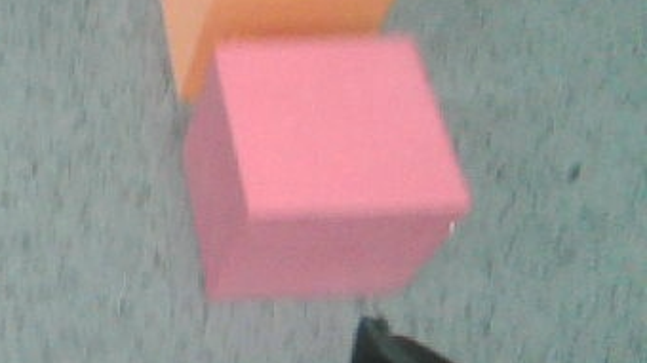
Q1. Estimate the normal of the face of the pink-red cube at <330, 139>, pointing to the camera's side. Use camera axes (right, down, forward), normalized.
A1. (0.27, -0.52, -0.81)

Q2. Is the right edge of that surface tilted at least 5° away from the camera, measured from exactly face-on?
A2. yes

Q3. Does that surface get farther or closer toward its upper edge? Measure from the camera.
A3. farther

